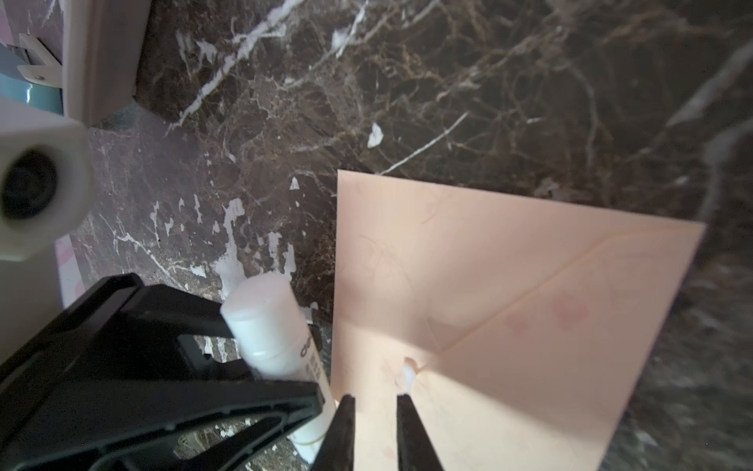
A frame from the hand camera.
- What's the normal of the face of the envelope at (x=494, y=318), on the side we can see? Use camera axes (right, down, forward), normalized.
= (-0.51, 0.20, -0.84)
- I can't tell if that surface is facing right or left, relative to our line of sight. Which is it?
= Left.
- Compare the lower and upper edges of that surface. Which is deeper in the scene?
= The lower edge.
